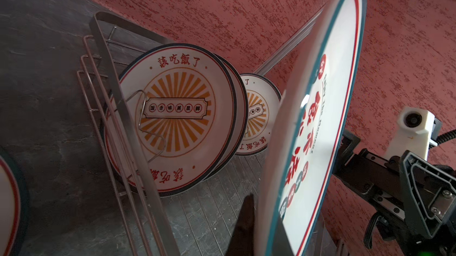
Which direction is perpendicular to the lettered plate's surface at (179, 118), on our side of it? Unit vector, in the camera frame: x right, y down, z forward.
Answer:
x=-0.25, y=-0.14, z=-0.96
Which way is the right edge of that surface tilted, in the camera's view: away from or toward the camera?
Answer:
Toward.
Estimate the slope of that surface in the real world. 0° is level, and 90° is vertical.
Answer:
68 degrees.
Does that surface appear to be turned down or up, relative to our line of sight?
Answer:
Up.
